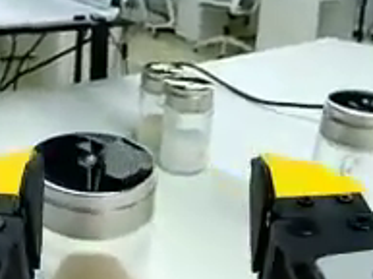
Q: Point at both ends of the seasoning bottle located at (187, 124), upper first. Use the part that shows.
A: (189, 74) and (184, 173)
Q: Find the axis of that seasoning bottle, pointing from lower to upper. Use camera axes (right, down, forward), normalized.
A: [0.05, -0.92, -0.39]
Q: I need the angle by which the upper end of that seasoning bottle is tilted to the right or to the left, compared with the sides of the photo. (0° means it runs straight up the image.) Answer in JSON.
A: {"direction": "right", "degrees": 3}
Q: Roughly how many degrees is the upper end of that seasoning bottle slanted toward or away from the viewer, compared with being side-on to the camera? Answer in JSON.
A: {"direction": "toward", "degrees": 21}
